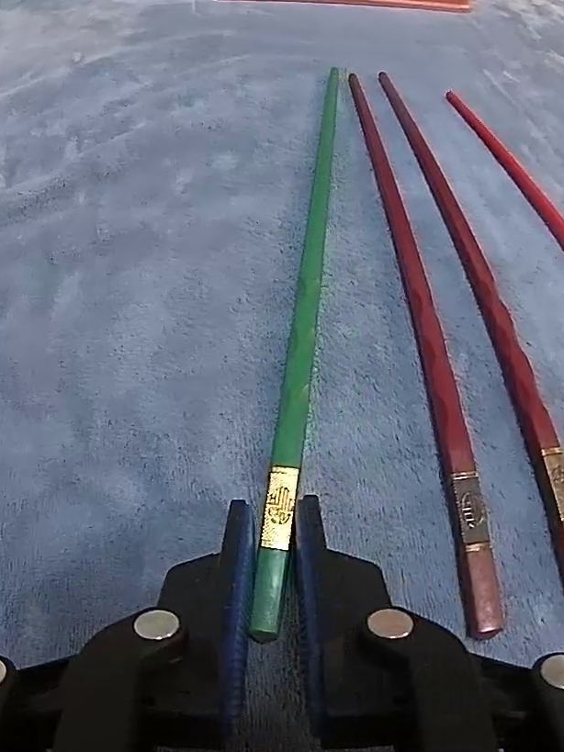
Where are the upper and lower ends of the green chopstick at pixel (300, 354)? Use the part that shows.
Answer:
(335, 67) and (260, 641)
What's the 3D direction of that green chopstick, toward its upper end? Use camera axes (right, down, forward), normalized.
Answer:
x=0.13, y=-0.83, z=0.55
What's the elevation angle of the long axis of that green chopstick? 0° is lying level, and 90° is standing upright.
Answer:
0°
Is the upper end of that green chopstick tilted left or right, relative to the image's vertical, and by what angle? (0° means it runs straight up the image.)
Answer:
Right by 7°
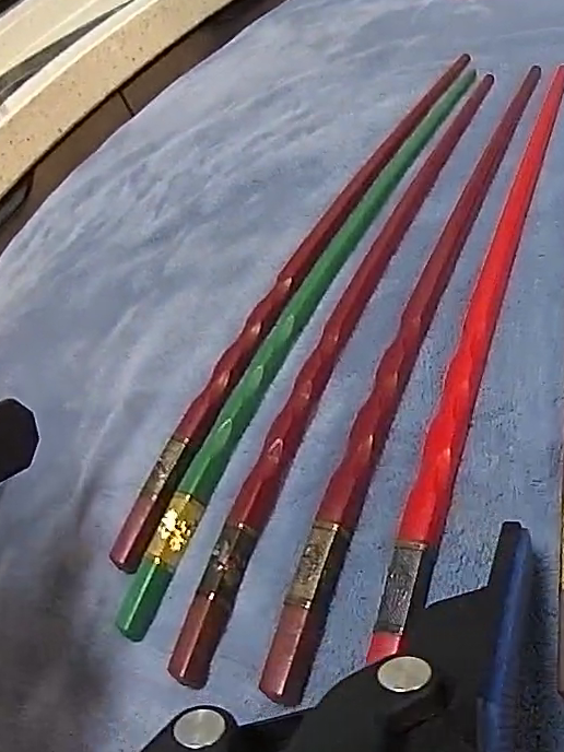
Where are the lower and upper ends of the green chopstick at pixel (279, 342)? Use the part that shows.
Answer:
(126, 637) and (474, 69)
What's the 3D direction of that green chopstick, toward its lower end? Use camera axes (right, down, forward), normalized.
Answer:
x=-0.47, y=0.78, z=-0.42
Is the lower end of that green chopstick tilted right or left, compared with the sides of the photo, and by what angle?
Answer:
Left by 32°
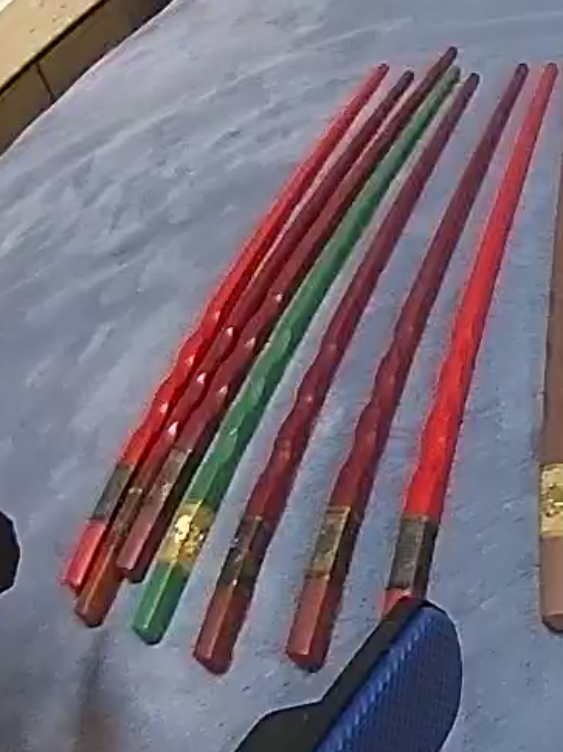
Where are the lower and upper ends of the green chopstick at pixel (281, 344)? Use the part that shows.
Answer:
(142, 639) and (457, 67)
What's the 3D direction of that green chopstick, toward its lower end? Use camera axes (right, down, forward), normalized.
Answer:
x=-0.42, y=0.74, z=-0.52
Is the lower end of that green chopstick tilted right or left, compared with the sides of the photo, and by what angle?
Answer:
Left by 29°
